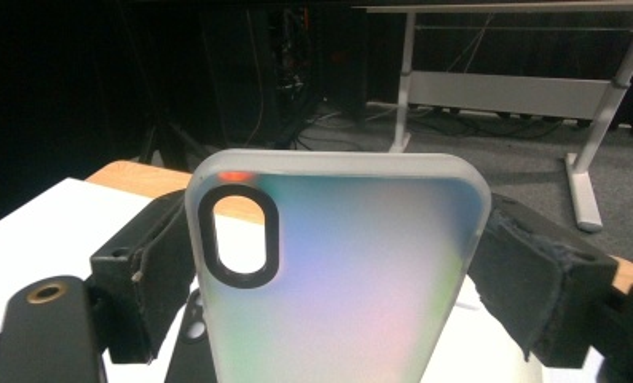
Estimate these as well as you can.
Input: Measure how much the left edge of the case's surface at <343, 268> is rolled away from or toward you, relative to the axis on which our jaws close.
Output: 0°
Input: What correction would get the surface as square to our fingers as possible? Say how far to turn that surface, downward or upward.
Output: Turn it up by 10°
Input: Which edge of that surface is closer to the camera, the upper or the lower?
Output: Upper
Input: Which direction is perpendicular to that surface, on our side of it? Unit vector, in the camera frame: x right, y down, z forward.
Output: (0.05, 0.48, -0.88)
